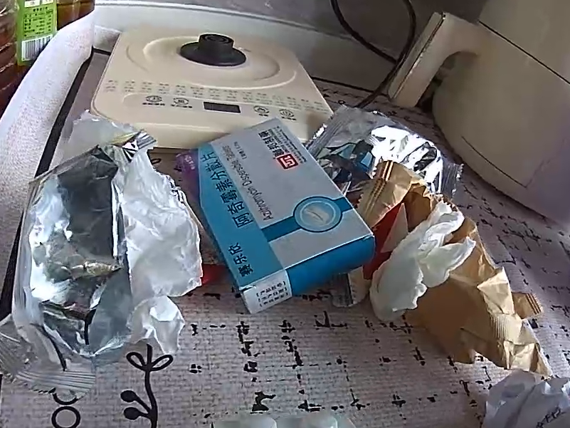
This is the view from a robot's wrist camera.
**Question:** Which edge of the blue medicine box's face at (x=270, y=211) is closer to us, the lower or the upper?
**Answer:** lower

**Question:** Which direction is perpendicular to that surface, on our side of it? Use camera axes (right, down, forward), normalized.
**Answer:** (-0.10, -0.67, -0.73)

